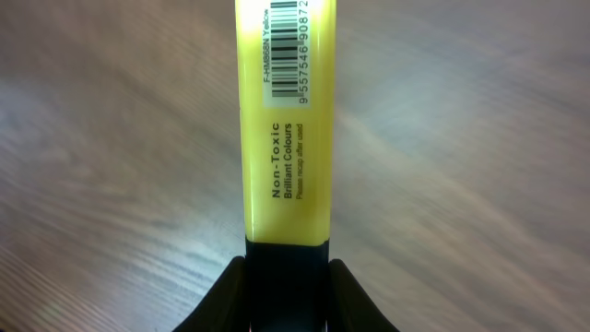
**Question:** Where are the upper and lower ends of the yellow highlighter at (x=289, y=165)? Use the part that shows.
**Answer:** (x=290, y=0) and (x=288, y=330)

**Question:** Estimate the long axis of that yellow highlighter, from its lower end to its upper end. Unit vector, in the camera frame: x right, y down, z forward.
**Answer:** [0.01, -0.99, -0.16]

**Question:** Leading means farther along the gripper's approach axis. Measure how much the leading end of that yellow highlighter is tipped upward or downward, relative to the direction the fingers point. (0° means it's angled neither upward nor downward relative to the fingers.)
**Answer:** 74° up.

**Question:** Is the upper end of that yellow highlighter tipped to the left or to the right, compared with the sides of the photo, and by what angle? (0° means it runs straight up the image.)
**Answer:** 0°.

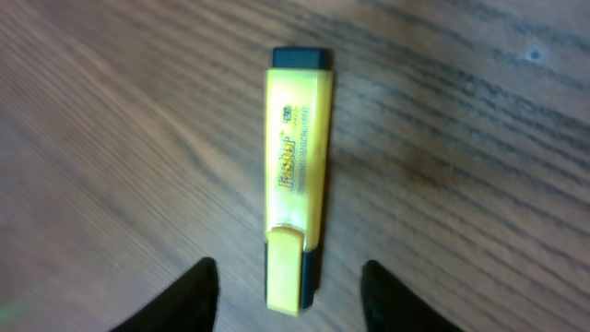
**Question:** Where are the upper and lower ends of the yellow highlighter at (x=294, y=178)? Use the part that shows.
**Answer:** (x=299, y=47) and (x=289, y=314)

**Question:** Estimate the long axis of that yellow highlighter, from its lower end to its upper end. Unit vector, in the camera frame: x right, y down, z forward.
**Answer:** [0.03, -0.96, -0.26]

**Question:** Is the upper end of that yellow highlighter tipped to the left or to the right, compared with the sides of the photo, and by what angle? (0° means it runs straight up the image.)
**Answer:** 2° right.

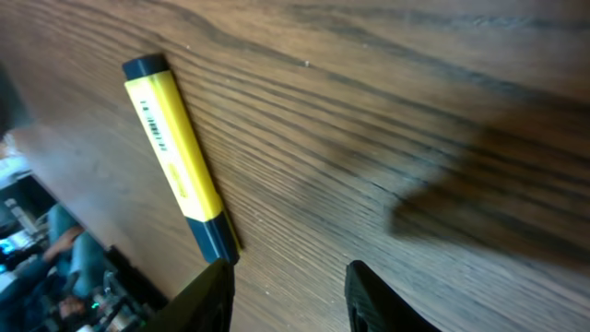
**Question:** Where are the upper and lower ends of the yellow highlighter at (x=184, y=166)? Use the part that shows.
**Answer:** (x=139, y=57) and (x=226, y=267)

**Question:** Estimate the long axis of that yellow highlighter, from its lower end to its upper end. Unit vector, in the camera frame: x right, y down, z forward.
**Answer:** [-0.23, -0.89, -0.38]

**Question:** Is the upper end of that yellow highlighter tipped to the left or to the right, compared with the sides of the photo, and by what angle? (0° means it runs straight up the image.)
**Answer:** 23° left.

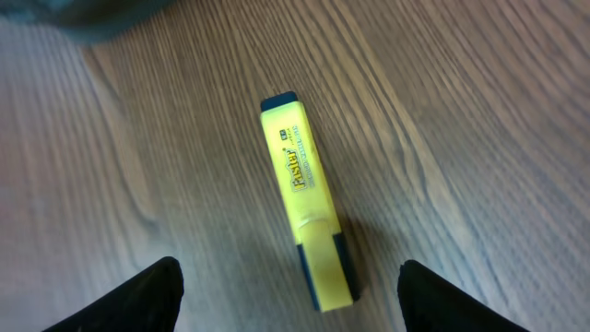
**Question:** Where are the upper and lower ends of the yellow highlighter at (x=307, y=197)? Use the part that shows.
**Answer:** (x=276, y=95) and (x=339, y=307)

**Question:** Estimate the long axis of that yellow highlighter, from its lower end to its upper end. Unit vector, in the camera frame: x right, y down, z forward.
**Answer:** [-0.27, -0.92, 0.27]

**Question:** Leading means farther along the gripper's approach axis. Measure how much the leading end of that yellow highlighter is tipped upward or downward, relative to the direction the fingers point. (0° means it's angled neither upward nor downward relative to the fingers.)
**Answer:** 49° up.

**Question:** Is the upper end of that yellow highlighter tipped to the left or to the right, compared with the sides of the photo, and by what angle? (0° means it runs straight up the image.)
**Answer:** 17° left.

